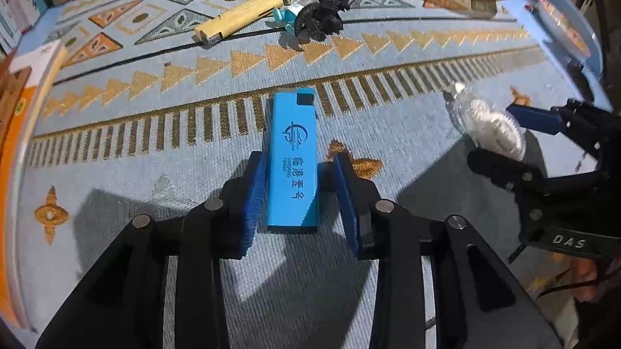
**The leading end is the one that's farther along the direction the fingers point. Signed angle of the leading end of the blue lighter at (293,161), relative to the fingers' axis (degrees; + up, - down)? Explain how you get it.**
Ends: upper (291,88); lower (294,233)
Axis, lower to upper (right, down, forward): (-0.05, -0.96, 0.28)
Fingers: (-0.06, -0.55, 0.83)
Result: 40

